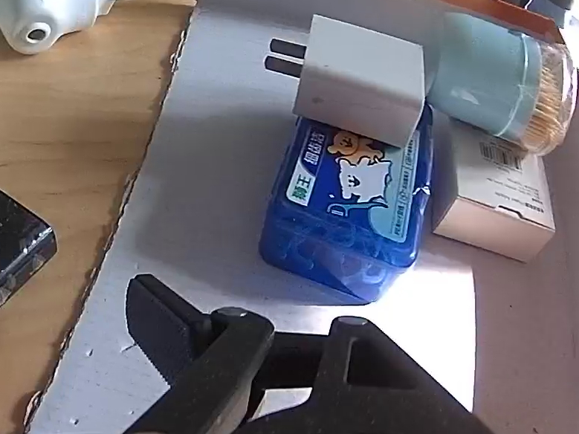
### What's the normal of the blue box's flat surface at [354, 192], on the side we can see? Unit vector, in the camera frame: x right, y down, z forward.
(0.22, -0.58, -0.78)

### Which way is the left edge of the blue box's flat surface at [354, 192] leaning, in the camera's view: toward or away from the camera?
toward

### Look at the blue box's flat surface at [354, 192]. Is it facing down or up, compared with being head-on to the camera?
up

